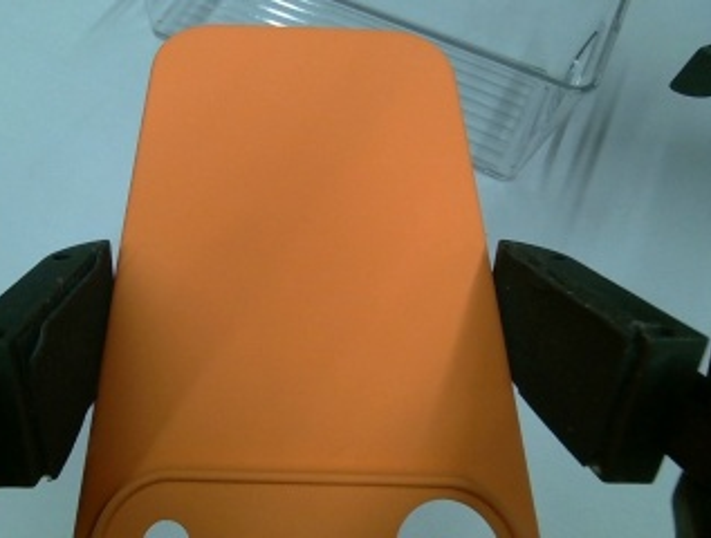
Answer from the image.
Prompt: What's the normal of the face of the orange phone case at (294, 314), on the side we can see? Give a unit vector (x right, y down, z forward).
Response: (0.18, -0.40, -0.90)

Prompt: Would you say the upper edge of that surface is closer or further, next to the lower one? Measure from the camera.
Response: Further.

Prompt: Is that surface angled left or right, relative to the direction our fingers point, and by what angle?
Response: 2° right.

